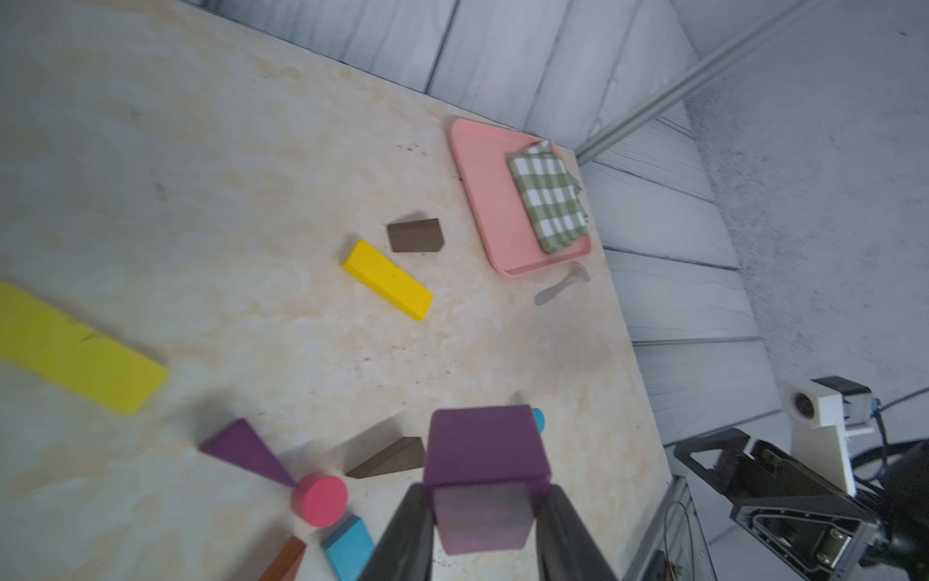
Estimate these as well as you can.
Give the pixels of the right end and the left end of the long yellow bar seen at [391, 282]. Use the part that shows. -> [428, 311] and [351, 251]
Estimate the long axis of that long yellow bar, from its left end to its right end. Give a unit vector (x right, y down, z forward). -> (0.71, 0.58, 0.41)
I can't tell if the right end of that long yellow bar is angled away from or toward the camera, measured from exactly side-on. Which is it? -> away from the camera
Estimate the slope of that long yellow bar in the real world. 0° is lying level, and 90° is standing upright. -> 0 degrees
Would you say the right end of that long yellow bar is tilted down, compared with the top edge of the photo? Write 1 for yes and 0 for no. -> 1
